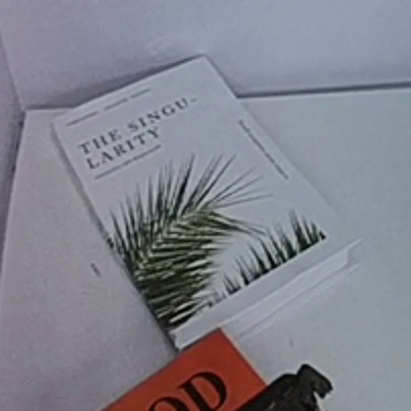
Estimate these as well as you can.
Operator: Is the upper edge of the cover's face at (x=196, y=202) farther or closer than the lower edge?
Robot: Farther
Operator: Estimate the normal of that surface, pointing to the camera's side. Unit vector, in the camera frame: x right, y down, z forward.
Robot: [-0.12, -0.61, -0.78]
